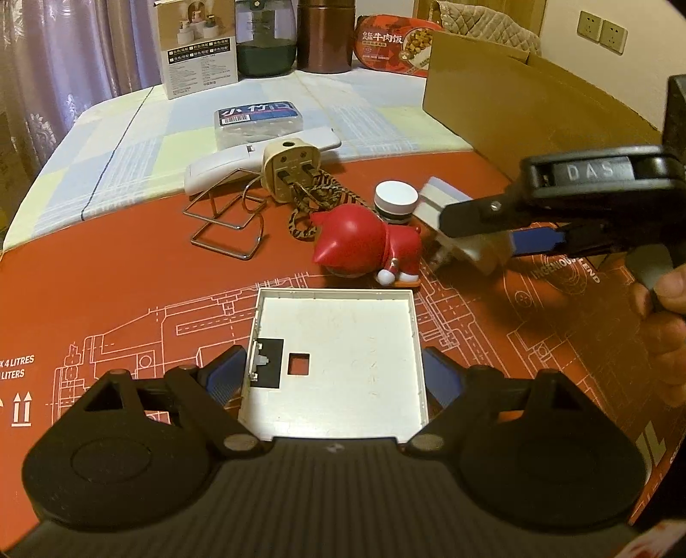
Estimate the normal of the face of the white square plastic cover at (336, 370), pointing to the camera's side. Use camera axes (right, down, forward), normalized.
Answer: x=0.01, y=-0.59, z=-0.81
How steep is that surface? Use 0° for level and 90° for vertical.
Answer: 4°
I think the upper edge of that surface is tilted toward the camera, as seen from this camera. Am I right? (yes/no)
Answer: no
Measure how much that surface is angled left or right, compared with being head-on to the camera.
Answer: 0°
